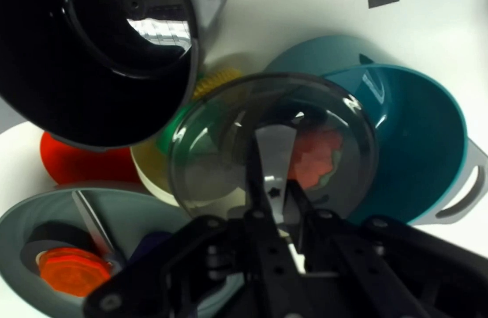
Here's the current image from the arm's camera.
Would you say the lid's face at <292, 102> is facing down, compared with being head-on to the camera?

Yes

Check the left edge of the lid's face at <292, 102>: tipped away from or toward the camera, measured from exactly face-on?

Toward

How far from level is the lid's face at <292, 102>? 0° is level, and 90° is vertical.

8°

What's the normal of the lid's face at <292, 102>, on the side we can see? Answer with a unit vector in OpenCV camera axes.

[0.07, 0.42, -0.90]

